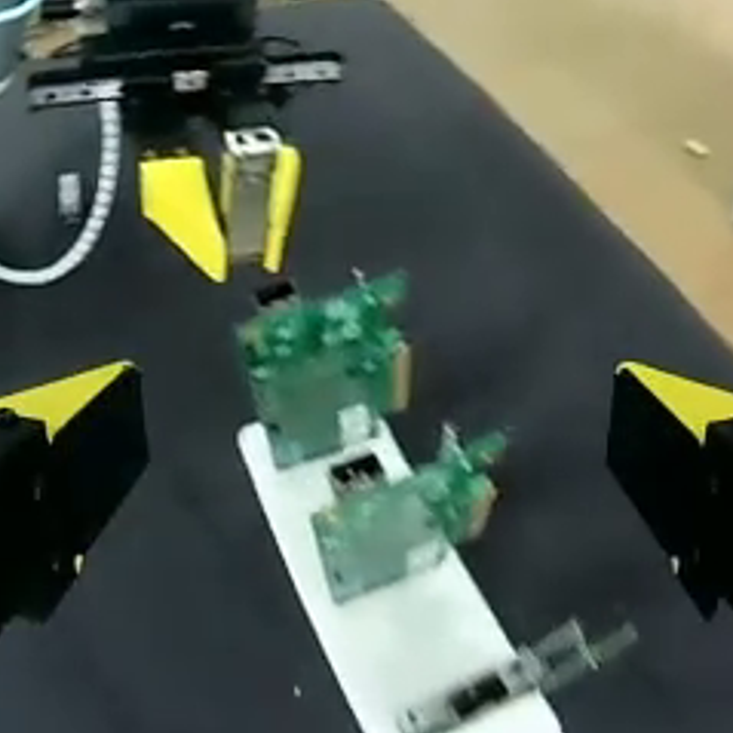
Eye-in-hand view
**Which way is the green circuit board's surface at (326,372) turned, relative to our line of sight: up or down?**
Down.

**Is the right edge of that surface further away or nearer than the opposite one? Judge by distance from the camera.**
Further away.

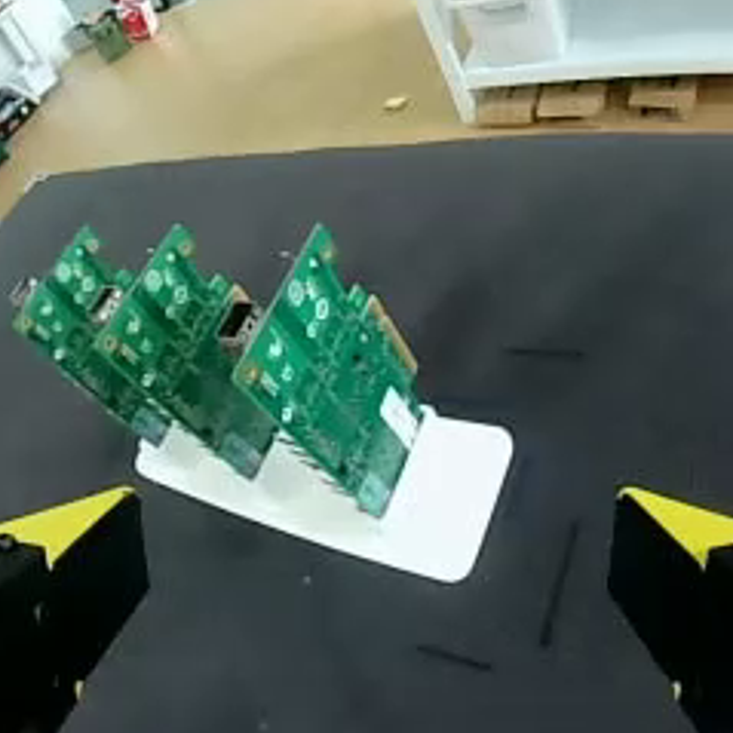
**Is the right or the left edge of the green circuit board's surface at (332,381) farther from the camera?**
Right.

